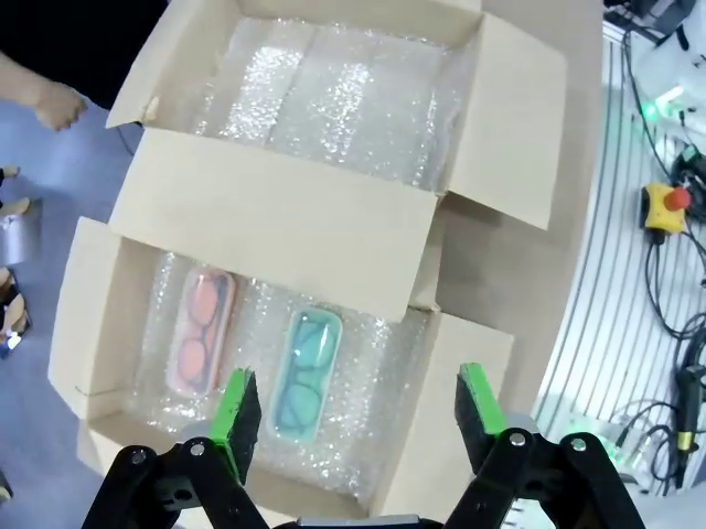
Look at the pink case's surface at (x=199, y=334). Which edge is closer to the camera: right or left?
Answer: right
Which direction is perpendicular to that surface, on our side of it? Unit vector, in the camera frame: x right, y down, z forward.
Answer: x=-0.08, y=-0.12, z=-0.99
